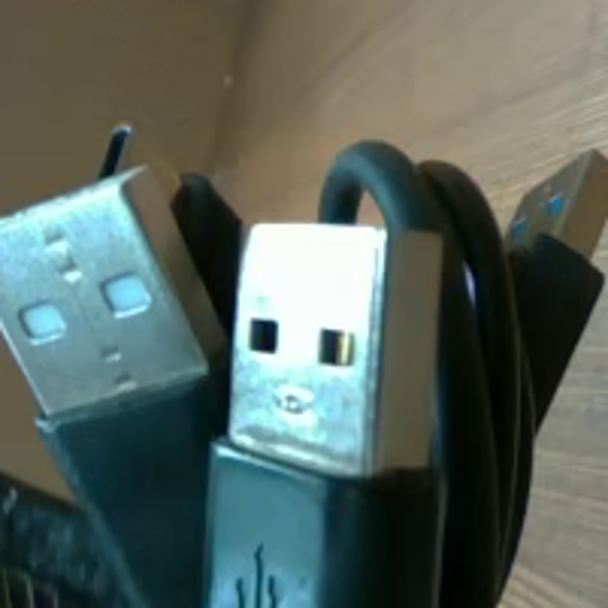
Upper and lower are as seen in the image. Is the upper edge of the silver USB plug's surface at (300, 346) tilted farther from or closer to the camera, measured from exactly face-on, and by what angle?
12° farther from the camera
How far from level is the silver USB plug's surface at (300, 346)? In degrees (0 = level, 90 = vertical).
31°
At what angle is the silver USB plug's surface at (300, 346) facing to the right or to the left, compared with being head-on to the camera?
40° to the left
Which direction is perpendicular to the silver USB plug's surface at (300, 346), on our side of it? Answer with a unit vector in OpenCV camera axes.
(-0.64, -0.20, -0.75)
